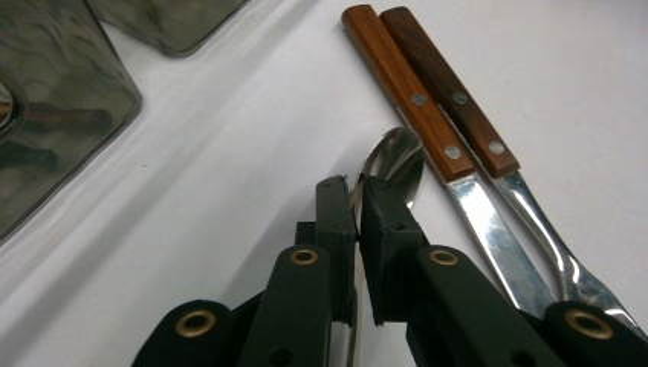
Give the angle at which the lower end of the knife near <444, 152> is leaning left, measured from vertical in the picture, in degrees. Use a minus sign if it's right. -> -32
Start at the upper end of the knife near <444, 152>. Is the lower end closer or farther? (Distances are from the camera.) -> closer
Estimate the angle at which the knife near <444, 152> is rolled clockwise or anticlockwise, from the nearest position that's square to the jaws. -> 30° anticlockwise
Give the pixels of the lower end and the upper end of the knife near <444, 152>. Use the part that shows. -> <544, 315> and <352, 5>
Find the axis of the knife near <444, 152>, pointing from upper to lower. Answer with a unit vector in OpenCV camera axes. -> x=0.42, y=0.86, z=-0.28
